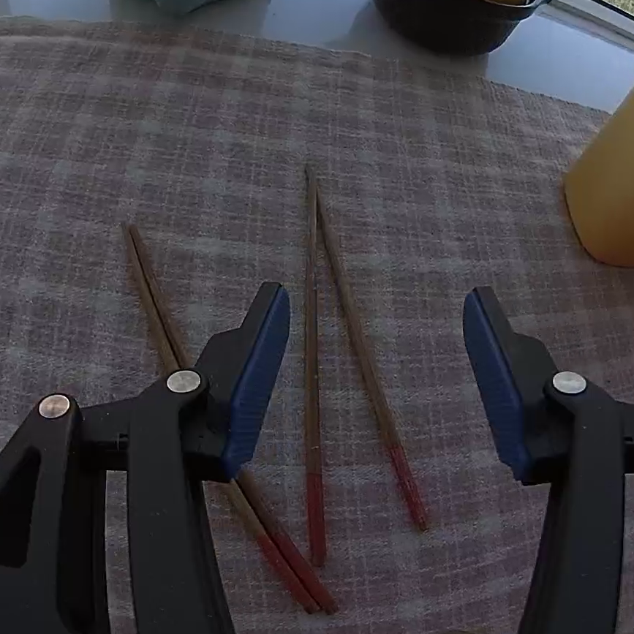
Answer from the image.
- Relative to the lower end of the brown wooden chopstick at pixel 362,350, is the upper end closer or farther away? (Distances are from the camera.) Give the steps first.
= Ends: upper 308,164; lower 423,530
Axis, lower to upper (right, down, forward): x=-0.25, y=-0.94, z=0.25
Result: farther away
